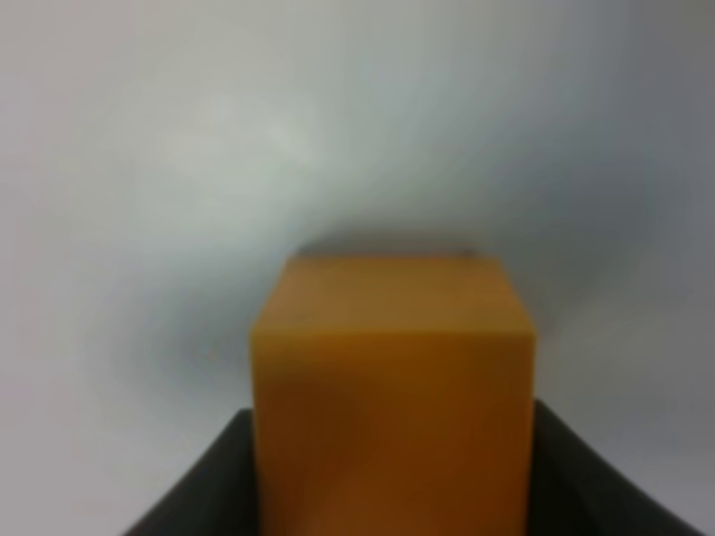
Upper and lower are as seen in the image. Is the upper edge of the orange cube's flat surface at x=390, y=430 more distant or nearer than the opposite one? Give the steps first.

Normal (right, down, forward): x=0.00, y=0.28, z=-0.96
Result: Nearer

